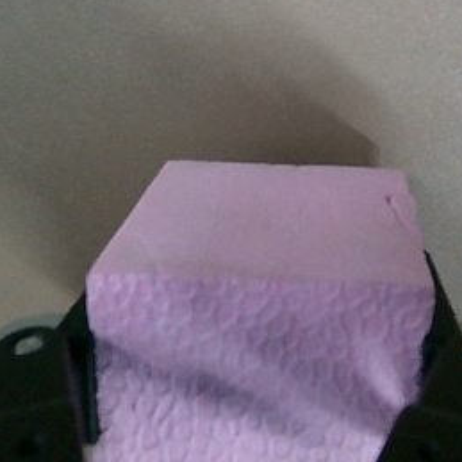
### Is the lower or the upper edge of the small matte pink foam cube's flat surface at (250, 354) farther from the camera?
the lower edge

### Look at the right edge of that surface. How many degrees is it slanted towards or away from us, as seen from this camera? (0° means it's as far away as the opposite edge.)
towards us by 6 degrees

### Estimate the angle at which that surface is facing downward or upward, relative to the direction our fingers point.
downward by 3 degrees

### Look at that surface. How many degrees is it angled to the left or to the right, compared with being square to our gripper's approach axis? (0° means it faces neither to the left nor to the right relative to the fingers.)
0 degrees

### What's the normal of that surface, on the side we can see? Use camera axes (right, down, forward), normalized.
x=-0.12, y=0.39, z=-0.91

